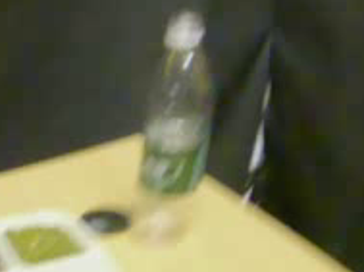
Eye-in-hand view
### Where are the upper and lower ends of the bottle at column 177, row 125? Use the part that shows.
column 184, row 12 and column 155, row 236

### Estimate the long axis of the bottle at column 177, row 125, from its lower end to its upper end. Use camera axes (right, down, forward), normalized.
x=0.10, y=-0.95, z=-0.28

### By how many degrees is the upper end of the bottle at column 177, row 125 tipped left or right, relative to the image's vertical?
right by 7 deg

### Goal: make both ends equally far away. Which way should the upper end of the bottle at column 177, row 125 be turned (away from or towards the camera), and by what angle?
turn it away from the camera by 16 deg

